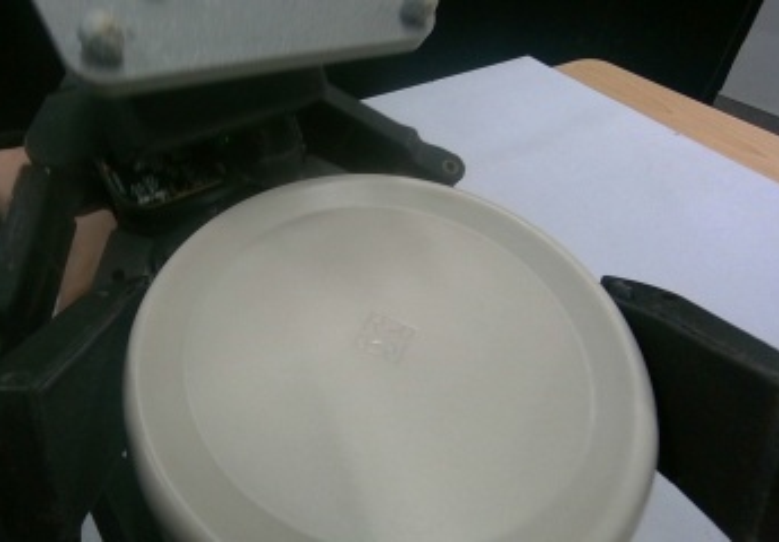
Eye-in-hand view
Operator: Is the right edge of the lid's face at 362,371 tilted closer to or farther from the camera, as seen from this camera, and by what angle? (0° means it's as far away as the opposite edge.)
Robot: Farther by 6°.
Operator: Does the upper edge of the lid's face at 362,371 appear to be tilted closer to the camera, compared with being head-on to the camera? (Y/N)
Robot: N
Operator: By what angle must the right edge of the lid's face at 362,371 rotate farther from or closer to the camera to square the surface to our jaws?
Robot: Turn it closer to the camera by 2°.
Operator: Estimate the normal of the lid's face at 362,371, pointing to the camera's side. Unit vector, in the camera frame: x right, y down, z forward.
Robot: [0.14, -0.61, -0.78]
